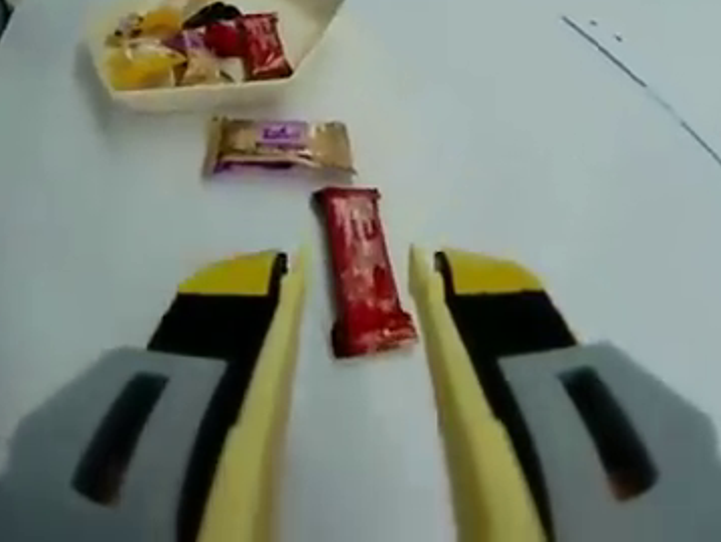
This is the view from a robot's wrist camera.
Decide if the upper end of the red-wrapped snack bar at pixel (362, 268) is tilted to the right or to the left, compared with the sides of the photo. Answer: left
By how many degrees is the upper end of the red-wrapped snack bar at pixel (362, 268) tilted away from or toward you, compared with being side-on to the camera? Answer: 23 degrees away
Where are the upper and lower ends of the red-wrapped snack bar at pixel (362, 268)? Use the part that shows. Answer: (347, 184) and (379, 351)
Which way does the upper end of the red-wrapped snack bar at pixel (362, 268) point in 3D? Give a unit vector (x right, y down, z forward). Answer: [-0.16, -0.92, 0.37]
